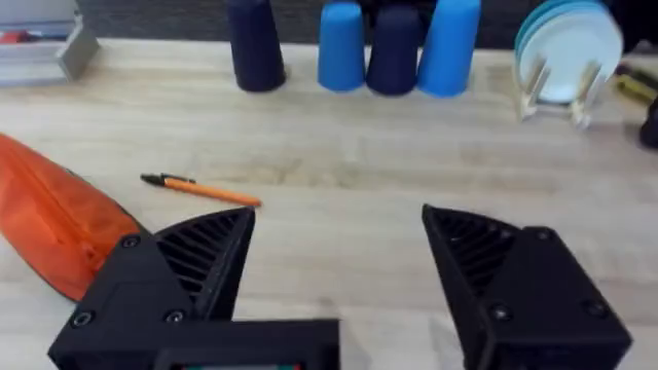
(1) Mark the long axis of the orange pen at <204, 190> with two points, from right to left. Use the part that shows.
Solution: <261, 203> and <141, 175>
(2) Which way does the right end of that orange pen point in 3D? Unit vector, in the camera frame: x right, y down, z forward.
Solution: x=0.96, y=0.22, z=-0.16
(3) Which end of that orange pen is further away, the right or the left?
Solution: left
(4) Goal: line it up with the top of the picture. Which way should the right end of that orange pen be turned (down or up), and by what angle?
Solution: turn it up by 13°
